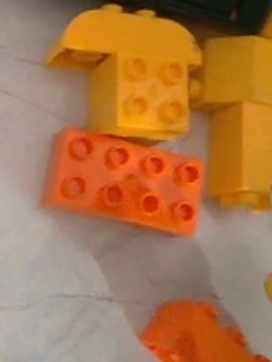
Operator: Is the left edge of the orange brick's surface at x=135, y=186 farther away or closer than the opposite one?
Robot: Closer.
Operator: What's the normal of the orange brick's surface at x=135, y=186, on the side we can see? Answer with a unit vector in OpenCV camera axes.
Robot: [0.38, -0.04, -0.92]
